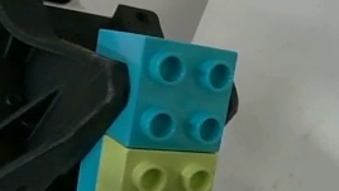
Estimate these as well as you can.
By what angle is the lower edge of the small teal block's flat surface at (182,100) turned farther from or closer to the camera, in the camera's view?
Farther by 7 degrees.
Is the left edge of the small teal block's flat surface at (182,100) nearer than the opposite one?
Yes.
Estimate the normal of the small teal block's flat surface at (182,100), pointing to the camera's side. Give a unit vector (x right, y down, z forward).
[0.36, 0.11, -0.92]
